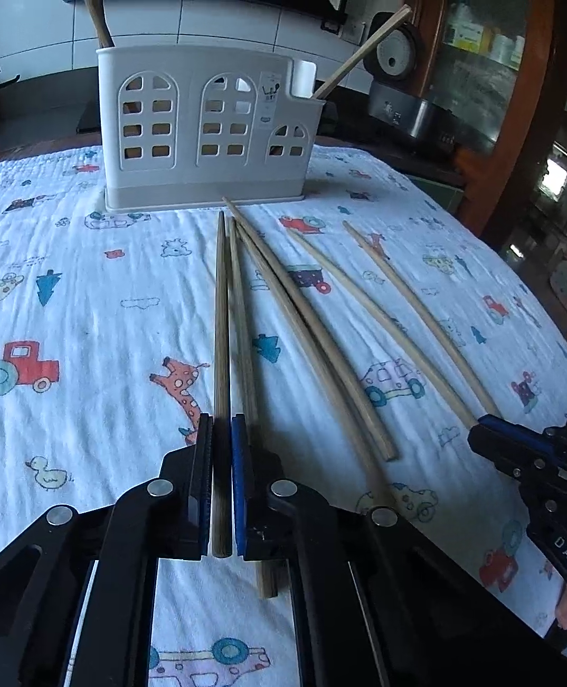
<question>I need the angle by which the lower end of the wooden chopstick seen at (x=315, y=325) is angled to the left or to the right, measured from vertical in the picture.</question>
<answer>right by 33°</answer>
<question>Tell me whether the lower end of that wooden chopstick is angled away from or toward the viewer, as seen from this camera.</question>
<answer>toward</answer>
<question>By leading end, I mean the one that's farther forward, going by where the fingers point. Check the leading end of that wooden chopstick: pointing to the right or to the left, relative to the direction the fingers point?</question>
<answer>left</answer>
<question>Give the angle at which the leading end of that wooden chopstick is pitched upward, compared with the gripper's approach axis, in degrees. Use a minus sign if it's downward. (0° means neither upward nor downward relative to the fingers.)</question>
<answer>37</answer>
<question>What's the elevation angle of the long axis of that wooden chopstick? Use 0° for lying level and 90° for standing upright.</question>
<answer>1°</answer>
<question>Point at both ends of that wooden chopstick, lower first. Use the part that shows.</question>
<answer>(x=393, y=459) and (x=225, y=197)</answer>
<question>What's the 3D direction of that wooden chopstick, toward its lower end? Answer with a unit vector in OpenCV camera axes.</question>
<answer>[0.42, 0.76, -0.49]</answer>
